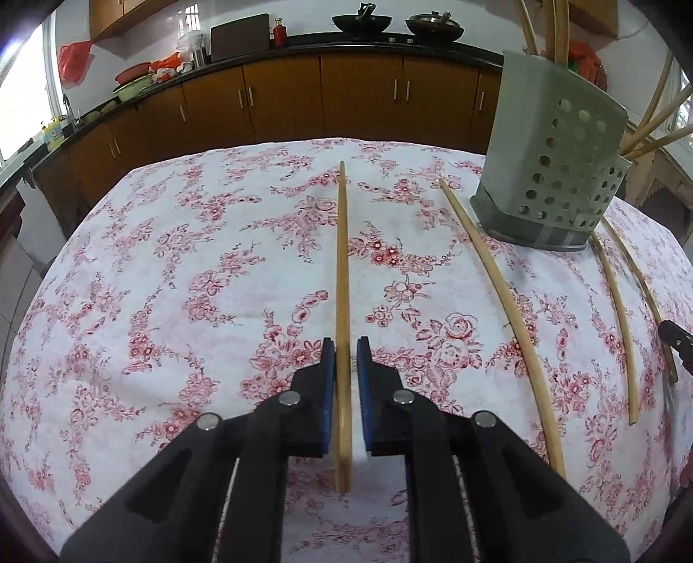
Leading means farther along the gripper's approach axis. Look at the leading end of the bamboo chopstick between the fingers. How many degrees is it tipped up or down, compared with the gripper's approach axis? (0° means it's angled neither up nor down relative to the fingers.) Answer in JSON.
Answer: {"direction": "up", "degrees": 34}
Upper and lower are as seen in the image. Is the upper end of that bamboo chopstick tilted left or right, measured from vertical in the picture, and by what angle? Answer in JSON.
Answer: {"direction": "none", "degrees": 0}
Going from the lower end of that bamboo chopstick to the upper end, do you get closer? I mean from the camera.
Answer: nope
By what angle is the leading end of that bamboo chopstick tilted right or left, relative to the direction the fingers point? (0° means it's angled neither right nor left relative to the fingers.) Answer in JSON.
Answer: {"direction": "none", "degrees": 0}
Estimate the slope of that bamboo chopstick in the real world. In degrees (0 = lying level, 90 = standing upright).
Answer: 2°
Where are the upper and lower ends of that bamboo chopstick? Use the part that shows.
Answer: <342, 160> and <344, 492>
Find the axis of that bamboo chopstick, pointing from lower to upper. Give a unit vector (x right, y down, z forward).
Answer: [-0.01, -0.76, 0.65]
